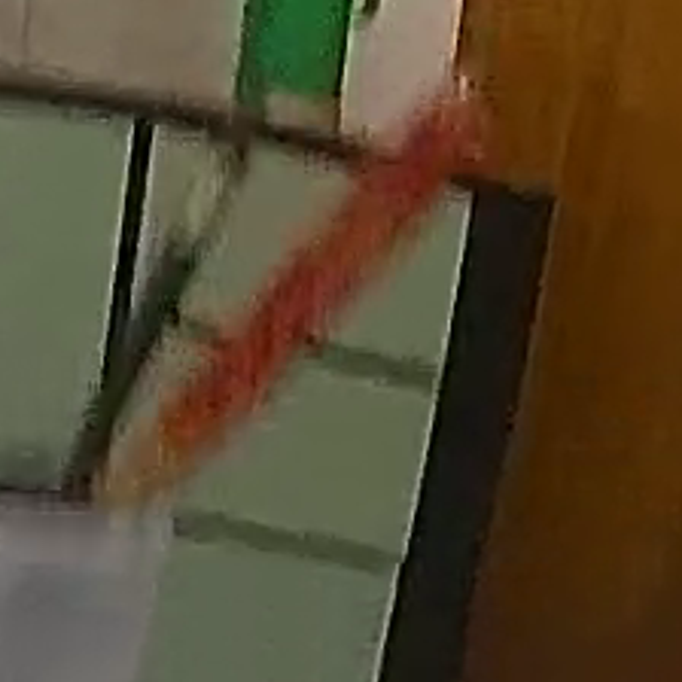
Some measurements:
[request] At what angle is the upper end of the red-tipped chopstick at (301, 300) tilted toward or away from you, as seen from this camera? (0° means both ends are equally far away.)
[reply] toward by 11°
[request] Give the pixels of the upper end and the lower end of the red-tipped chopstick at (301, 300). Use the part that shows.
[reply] (482, 95) and (121, 511)
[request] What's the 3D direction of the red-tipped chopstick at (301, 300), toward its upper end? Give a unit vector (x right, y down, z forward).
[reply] [0.64, -0.75, -0.19]
